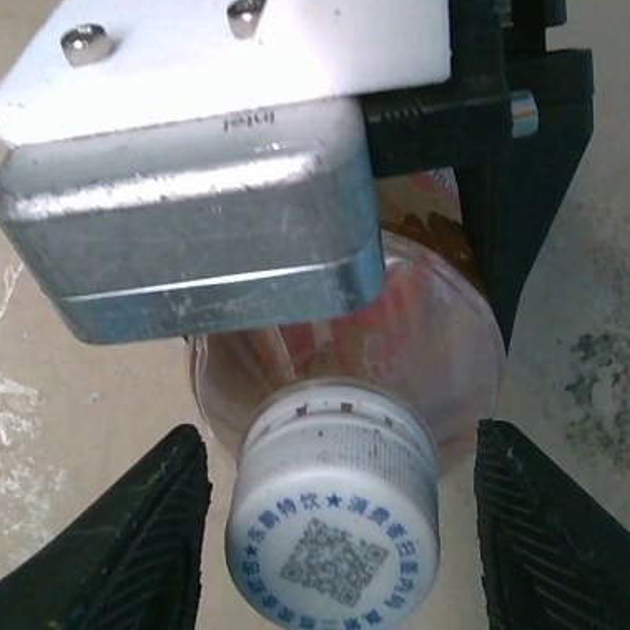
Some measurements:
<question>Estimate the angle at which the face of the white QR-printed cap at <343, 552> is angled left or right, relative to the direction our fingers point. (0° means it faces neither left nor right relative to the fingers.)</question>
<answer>1 deg left.</answer>
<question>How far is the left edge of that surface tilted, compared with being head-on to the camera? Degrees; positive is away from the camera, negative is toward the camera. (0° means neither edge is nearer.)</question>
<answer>2</answer>
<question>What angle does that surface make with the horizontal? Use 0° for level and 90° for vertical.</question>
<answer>30 deg.</answer>
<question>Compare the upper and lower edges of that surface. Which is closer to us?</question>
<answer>The upper edge.</answer>
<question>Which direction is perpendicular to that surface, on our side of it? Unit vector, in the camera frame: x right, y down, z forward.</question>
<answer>x=-0.06, y=0.46, z=-0.89</answer>
